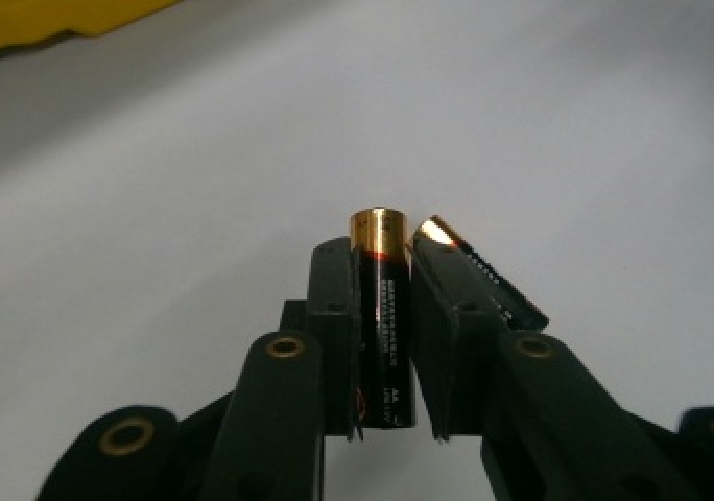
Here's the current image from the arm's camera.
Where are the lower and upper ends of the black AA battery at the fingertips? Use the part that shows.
(390, 427) and (380, 207)
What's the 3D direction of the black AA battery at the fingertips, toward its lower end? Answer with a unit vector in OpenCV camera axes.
(0.03, 0.94, -0.34)
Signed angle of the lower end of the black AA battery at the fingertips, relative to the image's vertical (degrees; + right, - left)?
3
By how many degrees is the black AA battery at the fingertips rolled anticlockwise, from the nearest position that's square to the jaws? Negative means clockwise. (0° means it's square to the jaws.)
1
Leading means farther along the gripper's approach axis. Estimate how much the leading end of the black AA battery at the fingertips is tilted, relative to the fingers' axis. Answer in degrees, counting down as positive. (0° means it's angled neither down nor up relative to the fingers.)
-53
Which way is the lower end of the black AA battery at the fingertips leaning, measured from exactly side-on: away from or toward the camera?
Toward the camera.
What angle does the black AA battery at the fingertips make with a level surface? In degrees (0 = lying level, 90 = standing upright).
7 deg.
